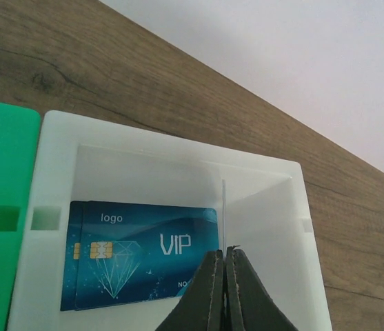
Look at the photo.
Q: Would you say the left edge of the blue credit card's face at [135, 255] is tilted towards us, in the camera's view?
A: yep
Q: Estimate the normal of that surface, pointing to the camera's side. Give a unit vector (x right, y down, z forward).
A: x=0.47, y=-0.32, z=-0.83
